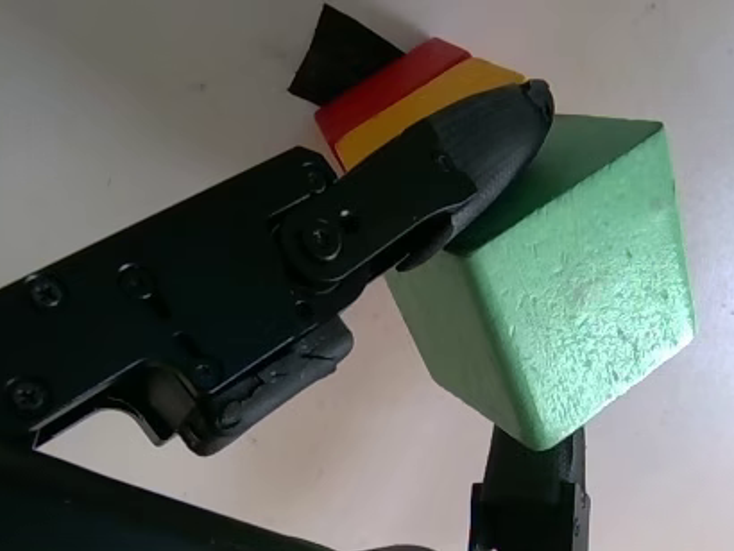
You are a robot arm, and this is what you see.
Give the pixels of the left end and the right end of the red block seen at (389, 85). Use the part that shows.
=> (319, 129) and (462, 39)
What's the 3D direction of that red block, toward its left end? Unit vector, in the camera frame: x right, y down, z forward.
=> [-0.86, 0.51, 0.06]
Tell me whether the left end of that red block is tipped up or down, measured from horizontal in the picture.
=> down
